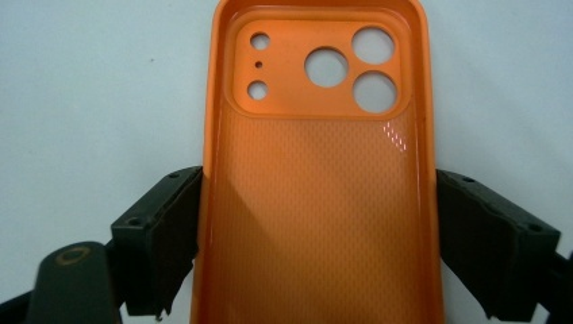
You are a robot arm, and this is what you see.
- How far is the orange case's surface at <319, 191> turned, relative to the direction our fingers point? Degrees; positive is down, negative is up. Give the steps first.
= Normal (right, down, forward): [-0.02, -0.21, -0.98]
Fingers: [0.00, -0.31, 0.95]
Result: -30
